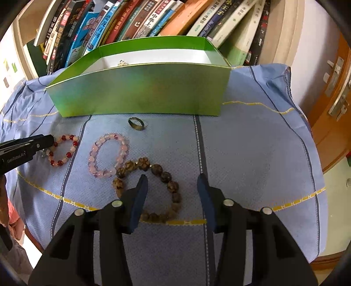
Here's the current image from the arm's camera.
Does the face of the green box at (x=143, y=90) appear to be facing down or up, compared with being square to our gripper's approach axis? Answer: Down
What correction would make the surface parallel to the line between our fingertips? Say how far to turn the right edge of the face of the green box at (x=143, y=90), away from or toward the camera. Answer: Turn it away from the camera by 4°
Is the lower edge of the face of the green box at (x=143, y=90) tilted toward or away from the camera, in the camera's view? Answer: Away
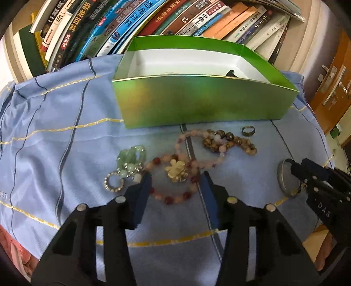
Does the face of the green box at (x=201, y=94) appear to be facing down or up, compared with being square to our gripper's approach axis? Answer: Down
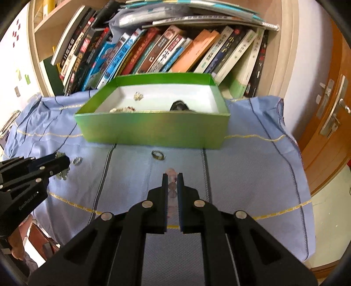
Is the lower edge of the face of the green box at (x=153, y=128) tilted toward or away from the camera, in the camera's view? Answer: Away
